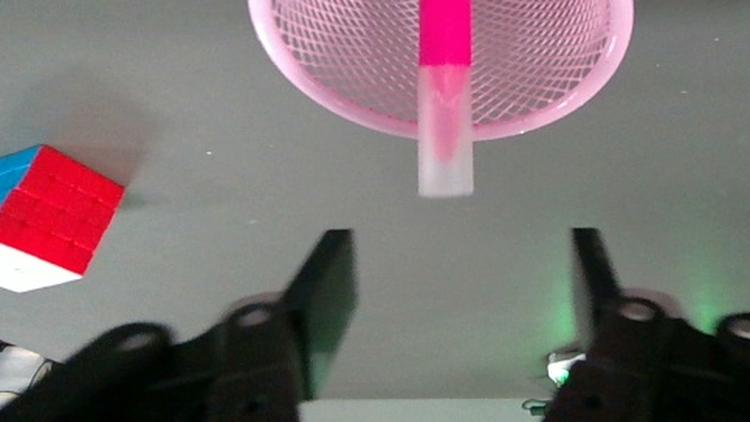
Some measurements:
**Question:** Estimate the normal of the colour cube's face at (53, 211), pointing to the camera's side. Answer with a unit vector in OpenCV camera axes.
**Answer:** x=0.78, y=-0.18, z=-0.60

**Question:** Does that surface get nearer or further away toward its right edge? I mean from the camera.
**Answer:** Further away.

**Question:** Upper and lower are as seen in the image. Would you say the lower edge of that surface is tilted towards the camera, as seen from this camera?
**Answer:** Yes.

